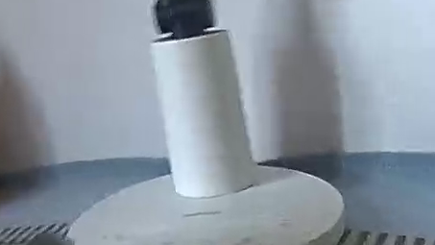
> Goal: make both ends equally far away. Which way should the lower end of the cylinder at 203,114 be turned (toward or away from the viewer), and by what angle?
Turn it 12° toward the viewer
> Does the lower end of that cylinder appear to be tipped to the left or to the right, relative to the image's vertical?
Right
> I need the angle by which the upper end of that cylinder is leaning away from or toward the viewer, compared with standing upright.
0°
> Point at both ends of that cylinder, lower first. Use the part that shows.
217,195 and 189,34
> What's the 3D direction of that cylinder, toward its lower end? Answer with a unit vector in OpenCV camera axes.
[0.14, 0.96, 0.22]
